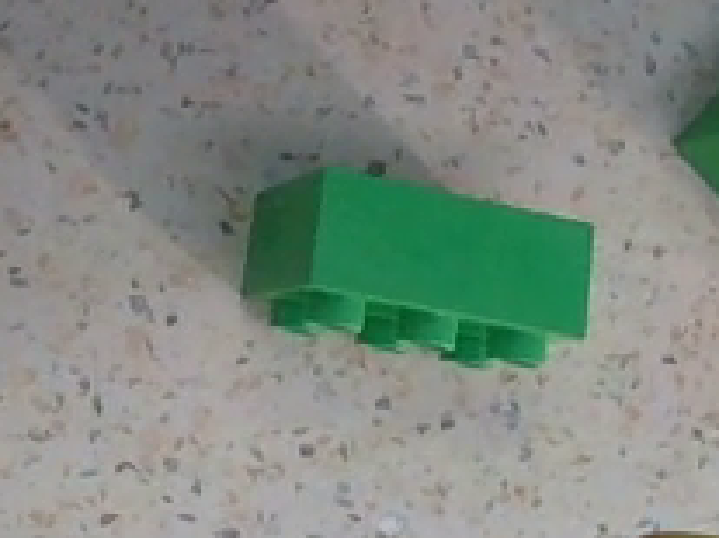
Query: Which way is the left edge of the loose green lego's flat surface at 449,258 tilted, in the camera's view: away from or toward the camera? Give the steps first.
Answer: Normal (right, down, forward): [0.39, -0.09, -0.92]
Result: Toward the camera.
